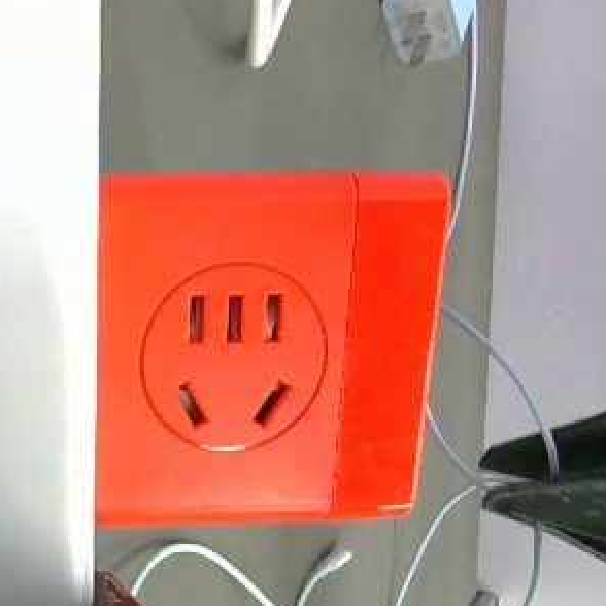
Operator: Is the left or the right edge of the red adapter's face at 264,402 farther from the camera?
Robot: Right.
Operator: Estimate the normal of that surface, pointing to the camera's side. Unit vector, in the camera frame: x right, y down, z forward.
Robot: x=0.39, y=0.03, z=-0.92
